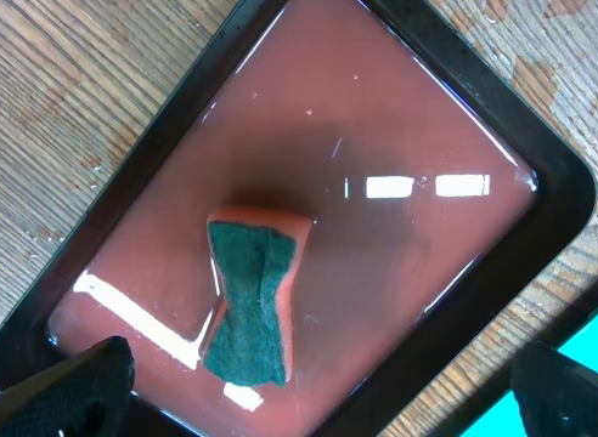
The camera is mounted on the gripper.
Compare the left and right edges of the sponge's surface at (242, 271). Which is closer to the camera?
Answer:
Right.
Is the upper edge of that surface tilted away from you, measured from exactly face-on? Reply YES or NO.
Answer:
NO
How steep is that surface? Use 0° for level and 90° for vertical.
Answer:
6°.
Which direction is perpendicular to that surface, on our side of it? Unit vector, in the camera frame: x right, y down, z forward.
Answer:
(-0.14, 0.22, -0.97)
